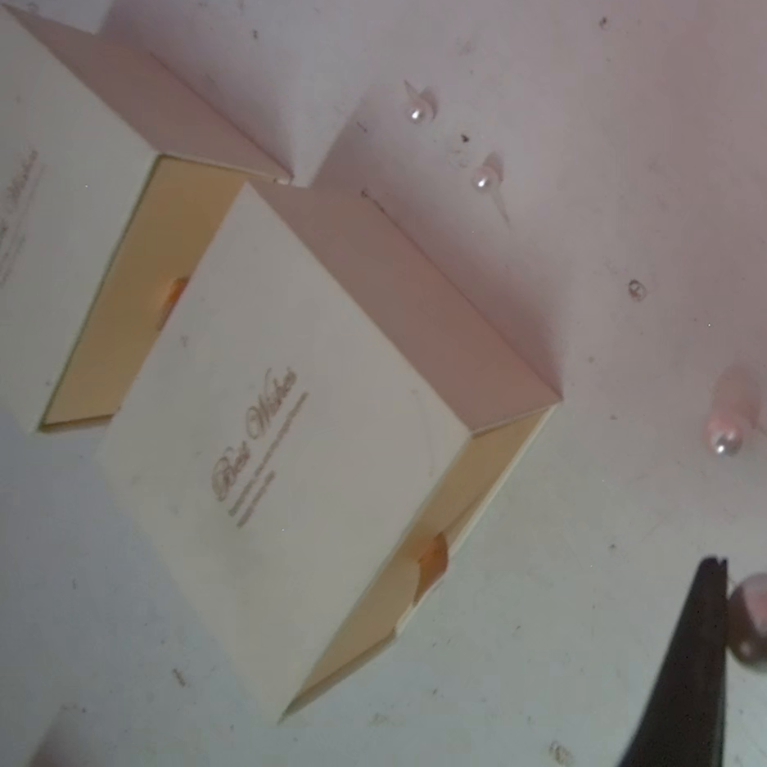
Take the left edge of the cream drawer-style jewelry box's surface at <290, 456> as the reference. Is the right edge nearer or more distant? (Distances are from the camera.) nearer
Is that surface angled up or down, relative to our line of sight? down
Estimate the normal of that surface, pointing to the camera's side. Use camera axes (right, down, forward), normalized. [-0.74, 0.10, -0.66]
